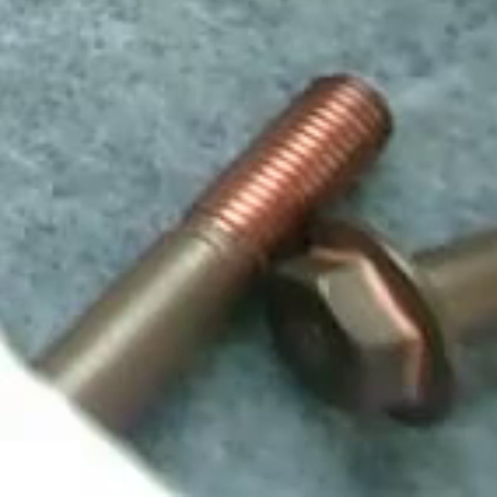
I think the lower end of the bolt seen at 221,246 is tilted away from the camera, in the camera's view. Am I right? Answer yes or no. no
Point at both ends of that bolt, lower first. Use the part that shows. 71,400 and 373,89
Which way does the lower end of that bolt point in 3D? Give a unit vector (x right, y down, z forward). (-0.61, 0.66, -0.45)
